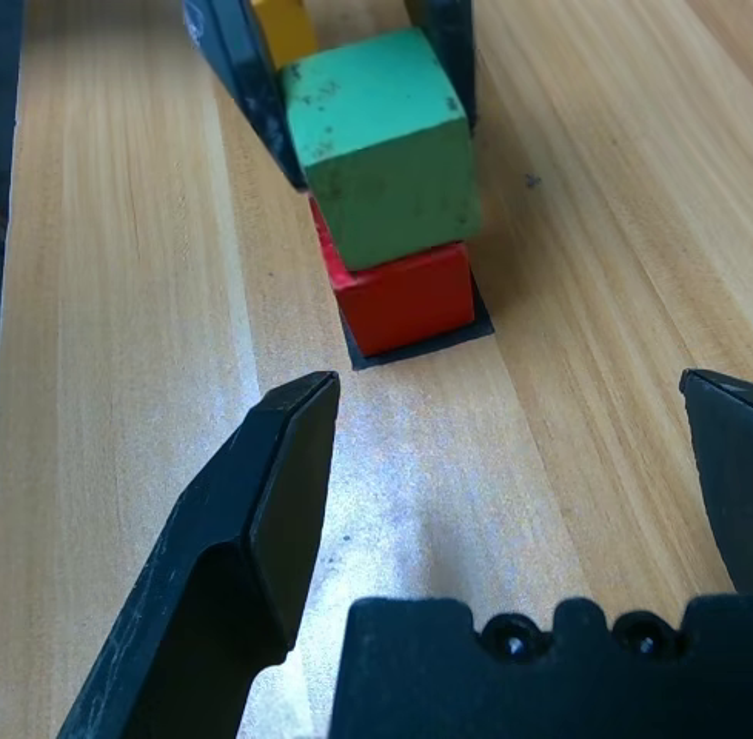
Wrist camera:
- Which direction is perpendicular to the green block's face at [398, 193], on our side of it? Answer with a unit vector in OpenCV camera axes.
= (0.19, 0.80, -0.56)
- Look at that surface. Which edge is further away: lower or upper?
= Lower
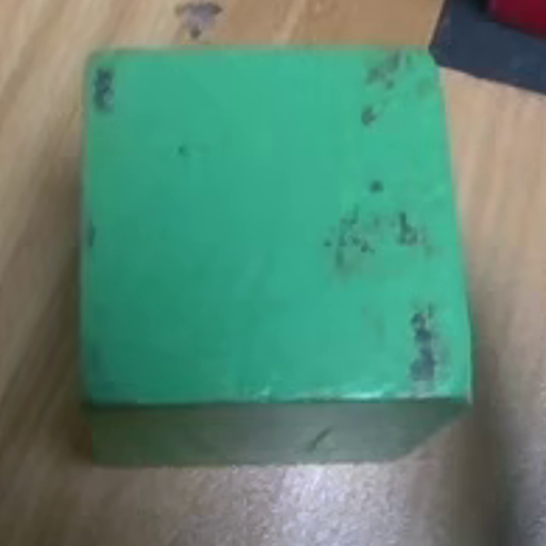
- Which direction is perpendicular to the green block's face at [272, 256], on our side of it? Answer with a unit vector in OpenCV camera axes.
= (0.07, -0.32, -0.95)
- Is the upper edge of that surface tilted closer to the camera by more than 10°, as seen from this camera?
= No
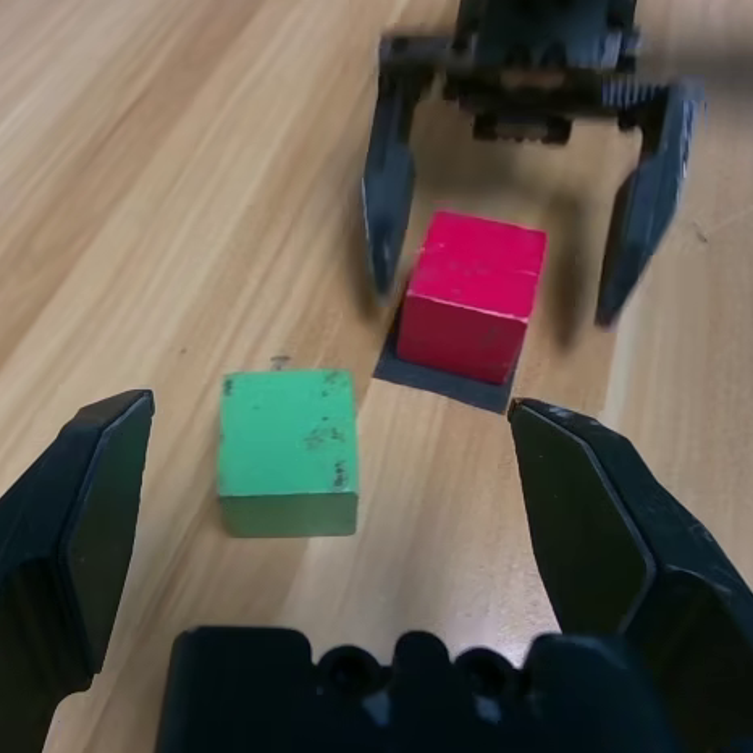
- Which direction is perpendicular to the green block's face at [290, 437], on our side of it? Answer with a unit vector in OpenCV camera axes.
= (0.04, -0.51, -0.86)
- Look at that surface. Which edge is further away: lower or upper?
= Upper
